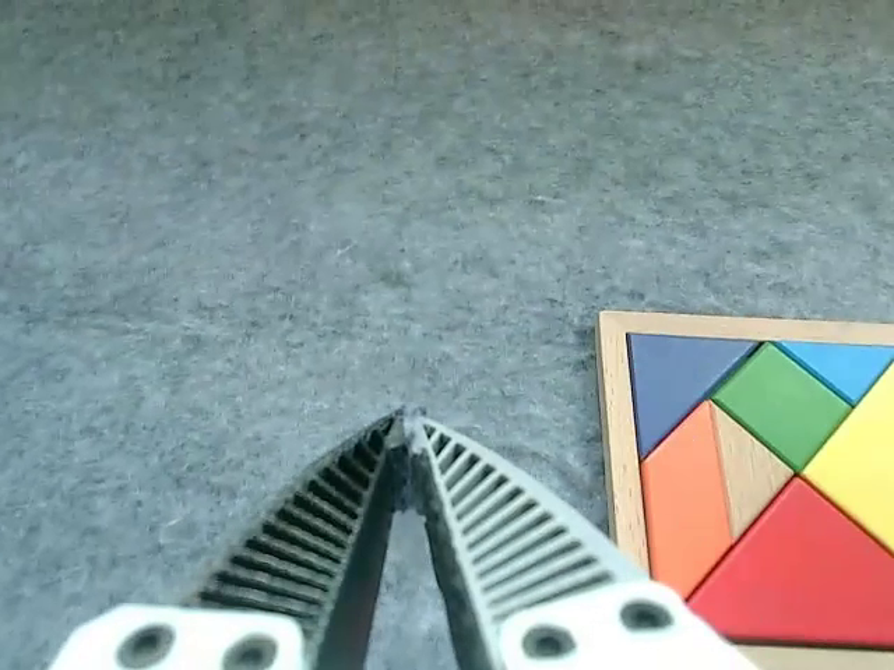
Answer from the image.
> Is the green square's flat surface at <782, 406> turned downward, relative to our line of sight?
Nope.
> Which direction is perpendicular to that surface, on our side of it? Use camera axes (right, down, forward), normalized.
[0.02, -0.51, -0.86]
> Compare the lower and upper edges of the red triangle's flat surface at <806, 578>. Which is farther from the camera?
Upper.
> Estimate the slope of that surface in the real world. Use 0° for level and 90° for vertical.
1 degree.
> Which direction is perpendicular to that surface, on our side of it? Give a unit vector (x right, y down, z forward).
[0.00, -0.48, -0.87]
